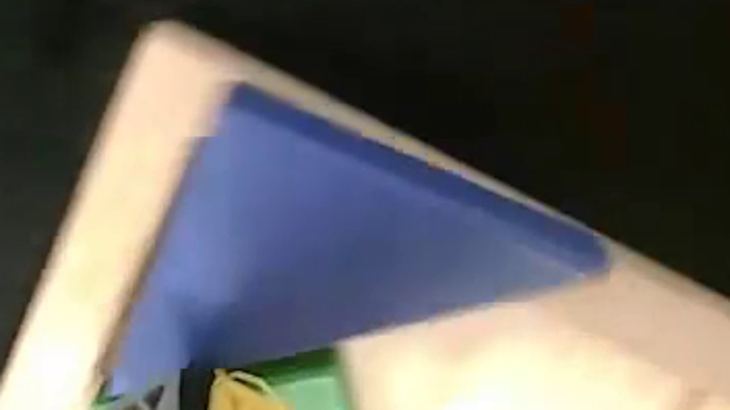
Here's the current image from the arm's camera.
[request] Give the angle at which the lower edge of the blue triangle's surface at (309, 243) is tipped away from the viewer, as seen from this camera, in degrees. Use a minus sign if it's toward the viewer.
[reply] 30
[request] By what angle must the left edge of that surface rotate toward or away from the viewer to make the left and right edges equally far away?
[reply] Turn it toward the viewer by 5 degrees
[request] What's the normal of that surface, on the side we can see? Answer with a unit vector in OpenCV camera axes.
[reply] [-0.03, 0.46, -0.89]
